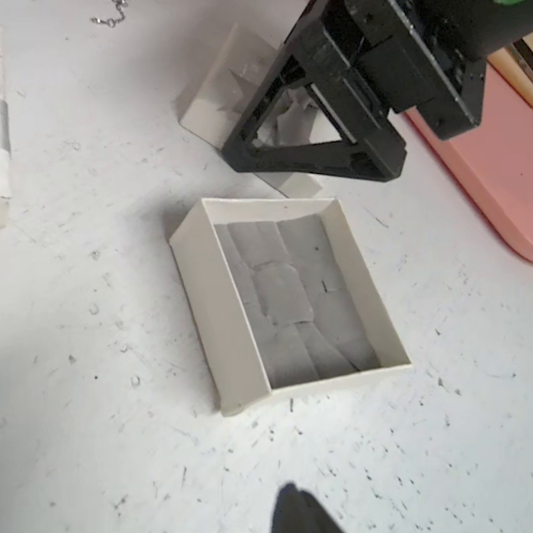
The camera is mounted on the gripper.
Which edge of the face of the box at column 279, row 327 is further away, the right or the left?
right
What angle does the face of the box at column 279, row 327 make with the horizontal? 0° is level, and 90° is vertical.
3 deg
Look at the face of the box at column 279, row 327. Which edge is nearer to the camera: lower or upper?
lower
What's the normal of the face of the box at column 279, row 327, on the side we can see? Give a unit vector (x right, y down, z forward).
x=0.57, y=-0.39, z=-0.72
